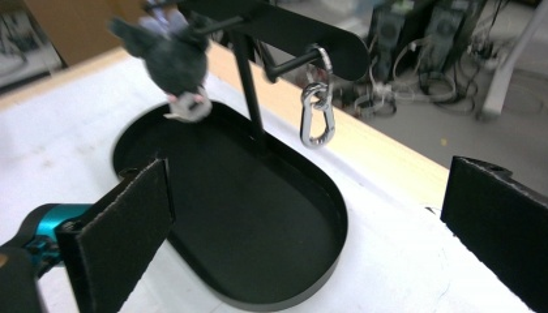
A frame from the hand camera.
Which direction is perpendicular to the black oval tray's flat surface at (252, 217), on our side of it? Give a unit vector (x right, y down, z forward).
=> [-0.08, -0.64, -0.77]
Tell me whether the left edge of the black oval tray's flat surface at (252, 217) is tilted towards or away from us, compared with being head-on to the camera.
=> away
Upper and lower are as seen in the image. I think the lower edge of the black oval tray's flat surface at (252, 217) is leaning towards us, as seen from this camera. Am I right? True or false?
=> true
